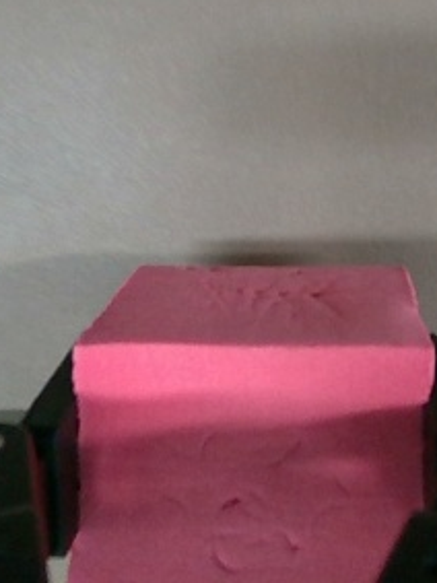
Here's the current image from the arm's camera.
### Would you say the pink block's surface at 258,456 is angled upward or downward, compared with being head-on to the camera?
down

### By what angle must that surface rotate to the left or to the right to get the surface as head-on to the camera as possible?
turn it right by 2°

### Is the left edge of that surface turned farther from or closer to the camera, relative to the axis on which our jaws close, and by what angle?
closer by 2°

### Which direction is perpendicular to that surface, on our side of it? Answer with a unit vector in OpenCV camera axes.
(-0.08, 0.22, -0.97)

